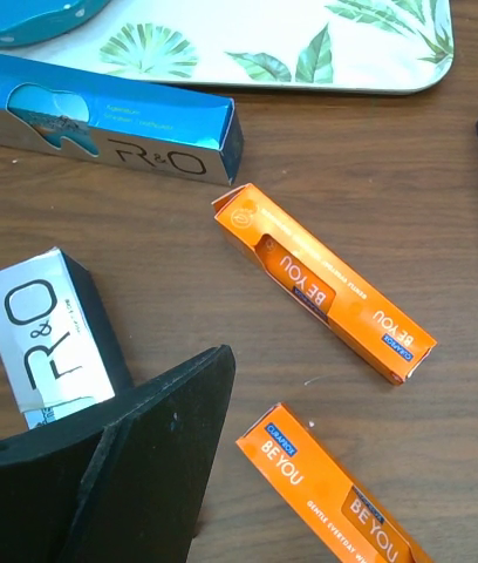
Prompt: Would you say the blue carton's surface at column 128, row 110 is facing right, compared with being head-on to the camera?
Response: no

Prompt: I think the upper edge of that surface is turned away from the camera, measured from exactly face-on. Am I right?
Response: yes

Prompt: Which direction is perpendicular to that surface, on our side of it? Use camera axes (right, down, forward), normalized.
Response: (-0.17, -0.23, -0.96)

